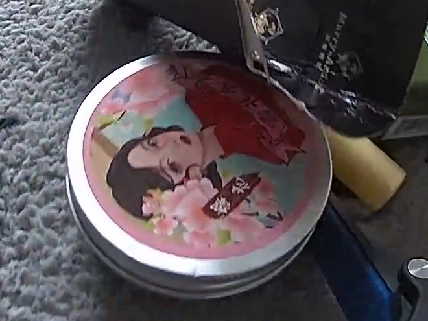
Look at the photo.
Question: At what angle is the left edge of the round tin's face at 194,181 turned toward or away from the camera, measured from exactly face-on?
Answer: toward by 7 deg

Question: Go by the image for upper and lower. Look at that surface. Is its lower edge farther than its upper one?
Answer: no

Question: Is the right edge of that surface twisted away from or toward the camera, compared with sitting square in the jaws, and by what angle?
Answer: 0 deg

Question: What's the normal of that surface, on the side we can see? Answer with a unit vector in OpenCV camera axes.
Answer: (0.15, -0.49, -0.86)

